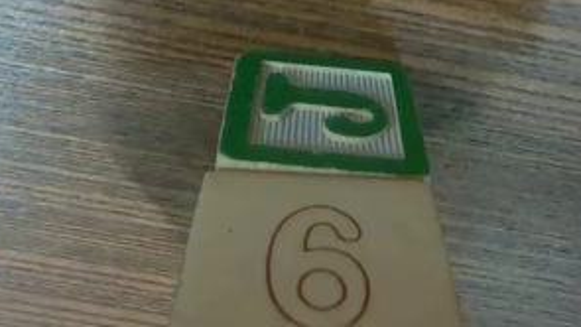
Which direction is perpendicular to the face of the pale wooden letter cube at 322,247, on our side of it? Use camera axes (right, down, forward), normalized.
x=0.07, y=-0.76, z=-0.64

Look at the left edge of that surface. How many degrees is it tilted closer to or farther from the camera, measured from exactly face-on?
8 degrees closer

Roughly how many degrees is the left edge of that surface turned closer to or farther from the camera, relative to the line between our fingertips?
4 degrees closer

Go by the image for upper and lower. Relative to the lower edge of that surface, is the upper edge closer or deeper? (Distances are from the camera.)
Deeper

